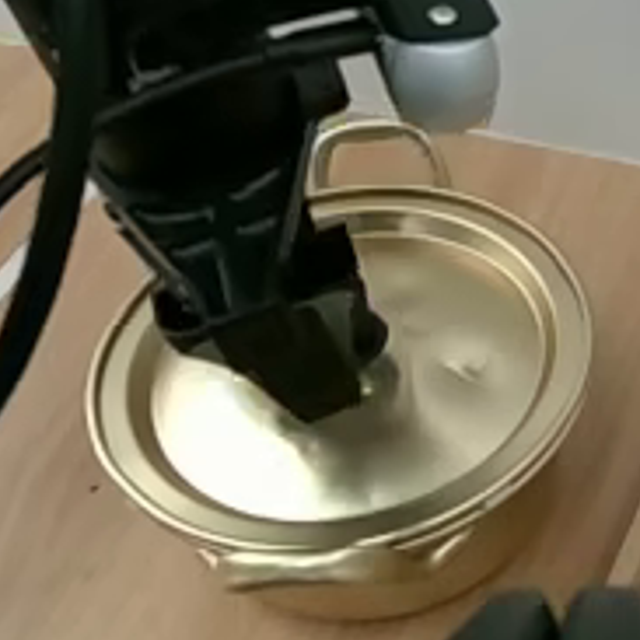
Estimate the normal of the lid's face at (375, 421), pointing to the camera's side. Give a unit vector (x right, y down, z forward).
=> x=-0.21, y=-0.70, z=-0.68
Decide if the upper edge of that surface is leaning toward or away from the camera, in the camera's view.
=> away
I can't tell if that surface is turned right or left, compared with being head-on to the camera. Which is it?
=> left
